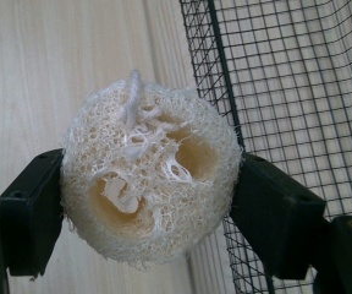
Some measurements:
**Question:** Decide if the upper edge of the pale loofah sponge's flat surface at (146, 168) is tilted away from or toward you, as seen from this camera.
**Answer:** Toward me

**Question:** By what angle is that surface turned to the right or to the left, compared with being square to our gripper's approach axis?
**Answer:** 1 deg to the right

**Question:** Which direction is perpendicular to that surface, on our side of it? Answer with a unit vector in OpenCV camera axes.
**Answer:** (0.22, 0.12, -0.97)

